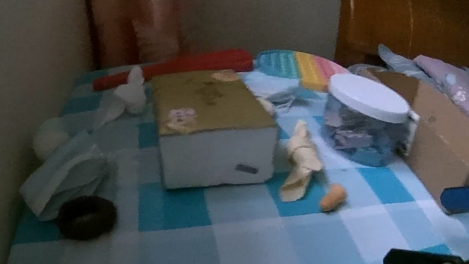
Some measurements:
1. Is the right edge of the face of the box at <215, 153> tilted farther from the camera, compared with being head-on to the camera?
yes
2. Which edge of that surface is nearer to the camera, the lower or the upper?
upper
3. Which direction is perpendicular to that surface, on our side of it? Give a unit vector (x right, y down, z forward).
(0.28, 0.46, -0.84)
